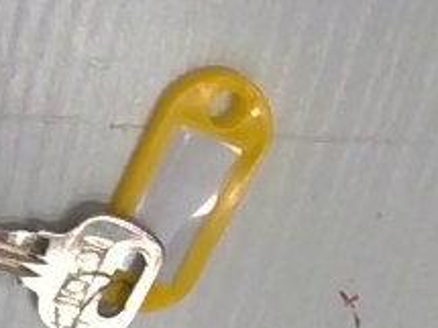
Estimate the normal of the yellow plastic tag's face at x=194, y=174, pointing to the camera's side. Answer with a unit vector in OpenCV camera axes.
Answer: (0.40, 0.35, -0.85)
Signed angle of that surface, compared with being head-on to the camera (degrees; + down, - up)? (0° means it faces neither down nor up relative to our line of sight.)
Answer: 23
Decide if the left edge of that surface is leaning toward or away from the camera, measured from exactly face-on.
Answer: toward
